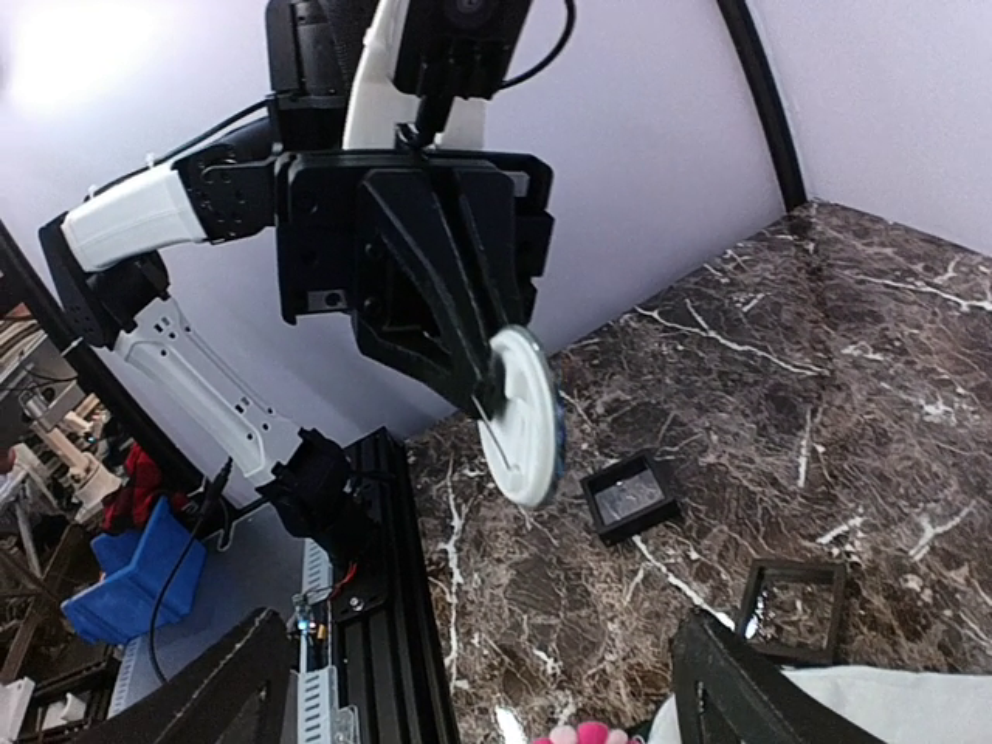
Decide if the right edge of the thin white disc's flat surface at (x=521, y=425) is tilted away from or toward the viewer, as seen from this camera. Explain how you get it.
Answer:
Normal (right, down, forward): (-0.90, 0.03, -0.44)
Result: Toward the viewer.
